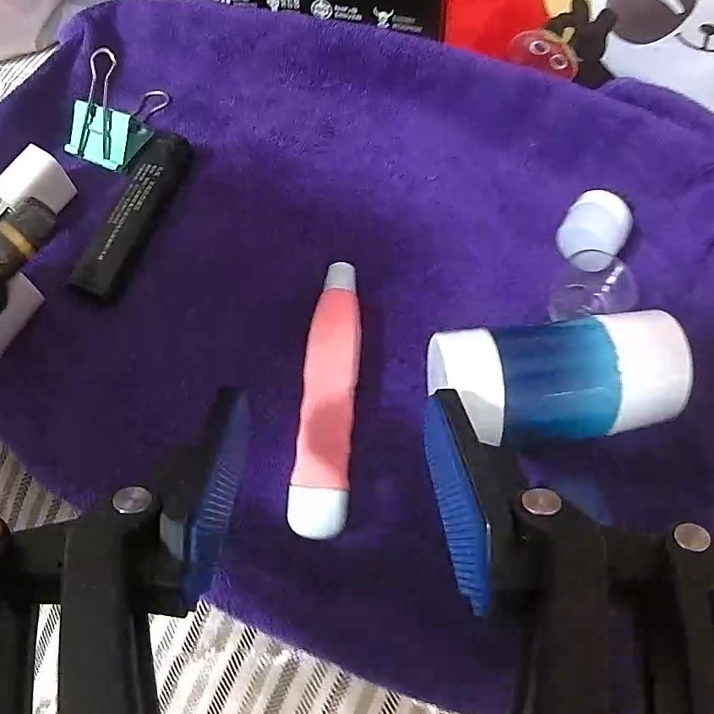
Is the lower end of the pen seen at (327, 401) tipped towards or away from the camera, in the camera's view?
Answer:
towards
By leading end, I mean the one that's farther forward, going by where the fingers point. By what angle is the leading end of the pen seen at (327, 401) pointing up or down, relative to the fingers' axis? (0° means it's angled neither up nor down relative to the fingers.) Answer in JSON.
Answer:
{"direction": "up", "degrees": 44}
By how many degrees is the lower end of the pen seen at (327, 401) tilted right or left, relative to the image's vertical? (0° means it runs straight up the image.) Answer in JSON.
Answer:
{"direction": "left", "degrees": 6}
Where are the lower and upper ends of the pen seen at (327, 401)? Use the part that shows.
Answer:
(313, 539) and (341, 262)
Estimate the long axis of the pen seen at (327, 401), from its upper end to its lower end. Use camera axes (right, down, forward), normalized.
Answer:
x=-0.07, y=0.93, z=-0.37
